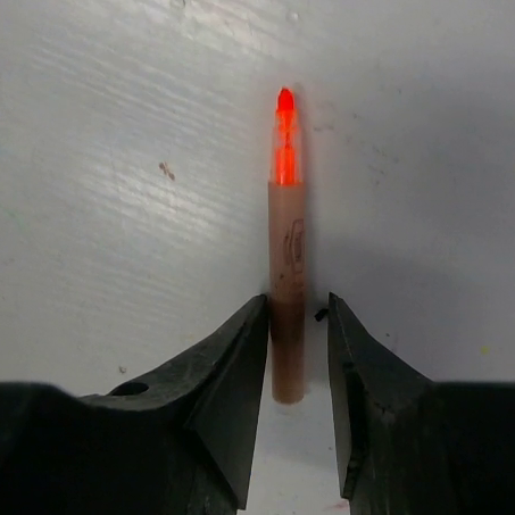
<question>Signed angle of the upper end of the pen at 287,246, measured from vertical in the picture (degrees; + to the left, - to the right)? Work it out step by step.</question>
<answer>Ends: upper 286,88; lower 288,403
Result: 0</answer>
